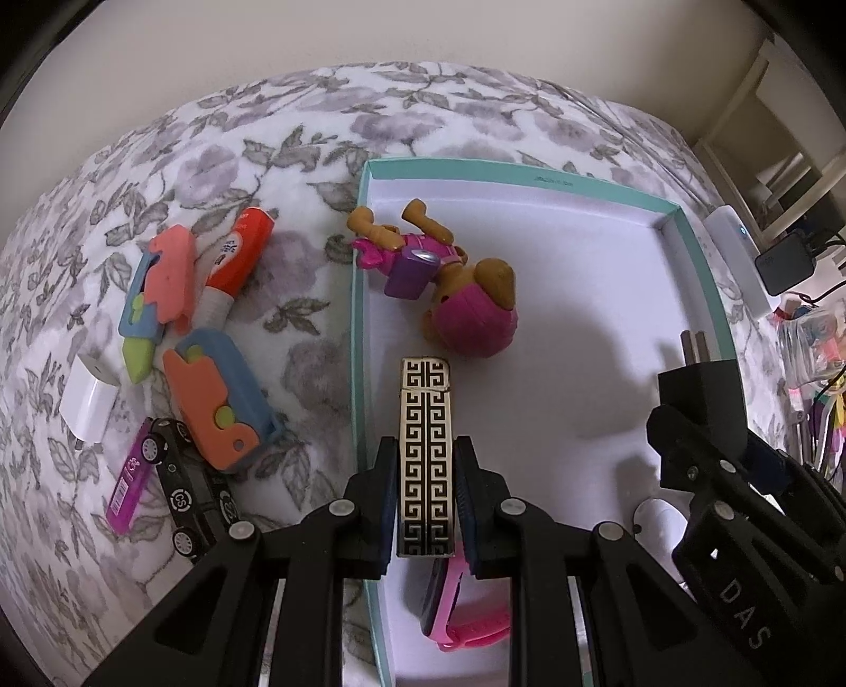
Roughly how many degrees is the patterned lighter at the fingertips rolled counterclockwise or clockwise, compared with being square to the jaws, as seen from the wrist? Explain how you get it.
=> Ends: upper x=423, y=358; lower x=428, y=556
Axis, lower to upper (right, down, forward): [-0.02, -0.85, 0.52]
Fingers: [-0.02, -0.21, 0.98]
Result: CCW by 2°
